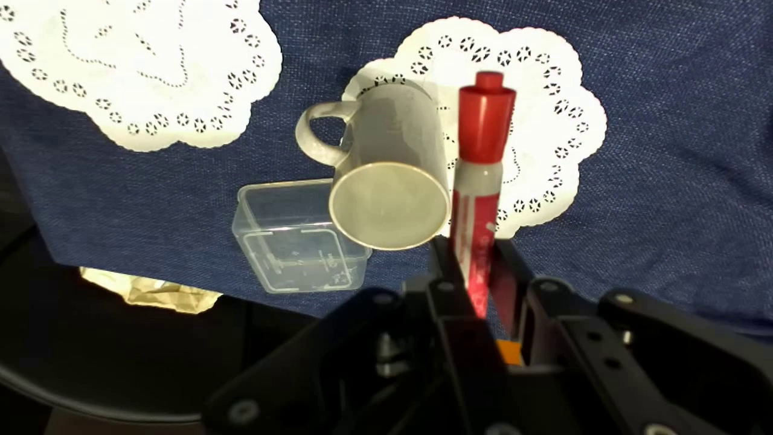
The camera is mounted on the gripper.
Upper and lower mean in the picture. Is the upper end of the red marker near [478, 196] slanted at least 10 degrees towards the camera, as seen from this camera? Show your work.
Ends: upper [486, 72]; lower [470, 316]
Axis, lower to upper (right, down, forward): (-0.02, -0.92, -0.40)
Result: Yes
